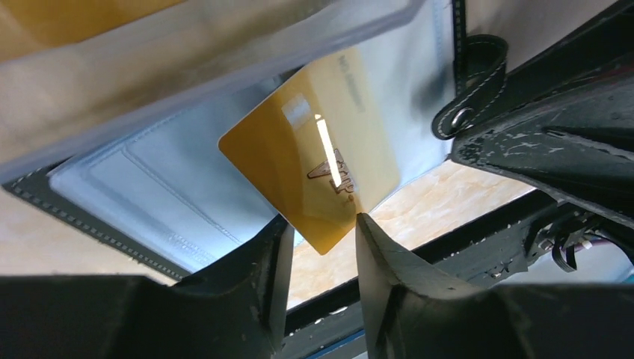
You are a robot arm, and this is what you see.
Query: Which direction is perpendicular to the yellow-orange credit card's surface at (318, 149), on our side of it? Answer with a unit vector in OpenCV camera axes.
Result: (0.57, 0.40, -0.71)
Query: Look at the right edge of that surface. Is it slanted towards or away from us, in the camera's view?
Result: away
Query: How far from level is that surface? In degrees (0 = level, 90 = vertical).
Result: 19 degrees
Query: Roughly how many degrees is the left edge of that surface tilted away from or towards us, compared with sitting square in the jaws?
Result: towards by 36 degrees
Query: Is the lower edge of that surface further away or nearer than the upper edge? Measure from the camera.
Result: further away
